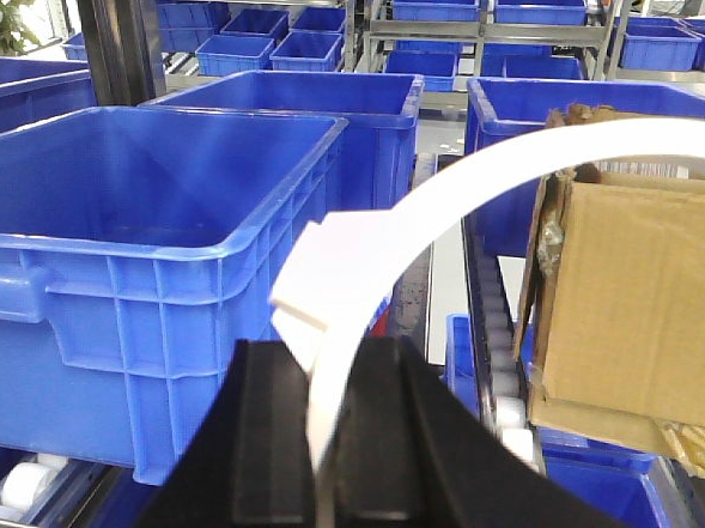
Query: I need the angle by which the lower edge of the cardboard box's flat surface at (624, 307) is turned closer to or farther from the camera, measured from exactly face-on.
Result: 25 degrees farther from the camera
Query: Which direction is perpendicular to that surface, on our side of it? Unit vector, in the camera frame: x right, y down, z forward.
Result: x=-0.24, y=0.36, z=-0.90
